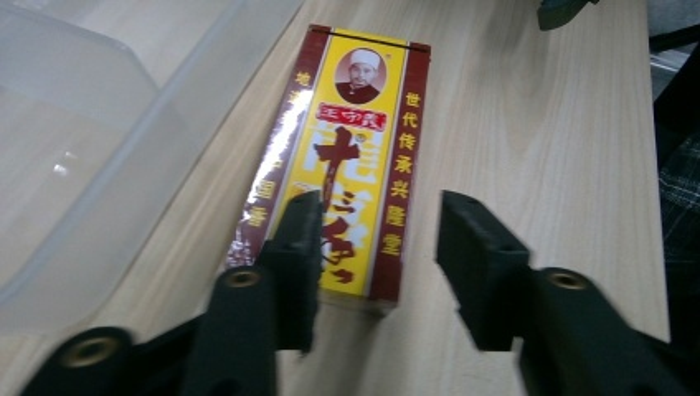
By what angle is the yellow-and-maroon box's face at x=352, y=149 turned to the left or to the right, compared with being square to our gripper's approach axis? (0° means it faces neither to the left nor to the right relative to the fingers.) 5° to the right
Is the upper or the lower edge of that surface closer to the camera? the lower edge
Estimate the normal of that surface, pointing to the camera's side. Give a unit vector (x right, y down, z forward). [0.06, -0.39, -0.92]
